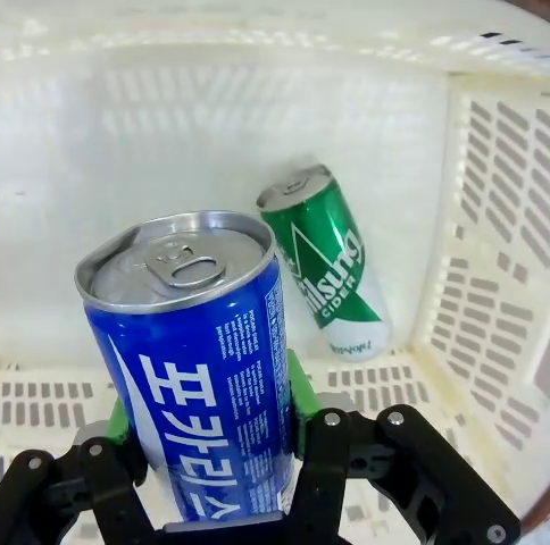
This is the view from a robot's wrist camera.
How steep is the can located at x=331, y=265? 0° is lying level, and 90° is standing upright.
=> 2°.
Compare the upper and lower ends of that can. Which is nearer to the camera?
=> Upper.
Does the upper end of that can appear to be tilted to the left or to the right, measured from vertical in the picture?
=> Left.
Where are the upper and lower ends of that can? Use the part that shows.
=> x=291, y=175 and x=366, y=358
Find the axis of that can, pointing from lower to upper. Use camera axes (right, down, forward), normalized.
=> (-0.40, -0.81, -0.43)
